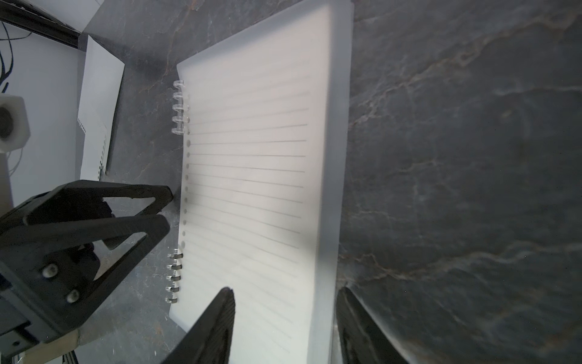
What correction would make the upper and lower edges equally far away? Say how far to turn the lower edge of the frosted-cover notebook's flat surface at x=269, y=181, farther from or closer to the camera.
Turn it farther from the camera by 1 degree.
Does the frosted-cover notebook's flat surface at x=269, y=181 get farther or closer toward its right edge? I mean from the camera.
Closer.
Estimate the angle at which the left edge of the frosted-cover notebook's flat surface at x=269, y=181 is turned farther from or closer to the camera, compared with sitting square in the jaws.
Farther by 35 degrees.
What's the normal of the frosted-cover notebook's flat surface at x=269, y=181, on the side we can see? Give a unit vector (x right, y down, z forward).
[-0.56, -0.01, -0.83]
